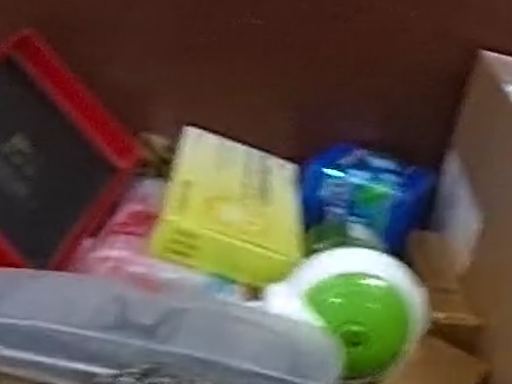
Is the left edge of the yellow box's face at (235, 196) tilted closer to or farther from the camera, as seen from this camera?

Closer.

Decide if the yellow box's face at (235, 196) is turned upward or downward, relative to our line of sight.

Up.

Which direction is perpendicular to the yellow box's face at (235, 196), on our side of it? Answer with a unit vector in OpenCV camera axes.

x=0.36, y=-0.85, z=-0.38

